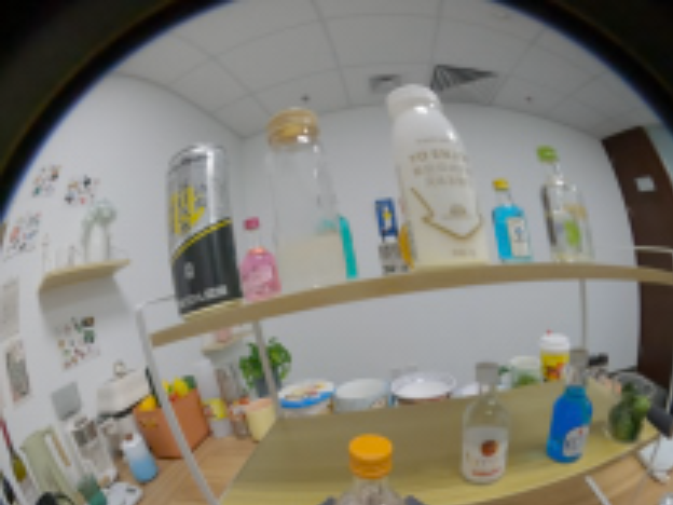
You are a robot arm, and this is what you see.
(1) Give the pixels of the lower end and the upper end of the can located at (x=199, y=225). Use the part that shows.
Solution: (x=212, y=310) and (x=198, y=143)
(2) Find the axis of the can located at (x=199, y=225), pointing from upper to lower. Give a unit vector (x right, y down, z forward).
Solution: (0.17, 0.98, -0.12)
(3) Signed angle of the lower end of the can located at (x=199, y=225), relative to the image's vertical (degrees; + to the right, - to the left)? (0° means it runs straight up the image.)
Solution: 5
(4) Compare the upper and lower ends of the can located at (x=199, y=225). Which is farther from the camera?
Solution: Upper
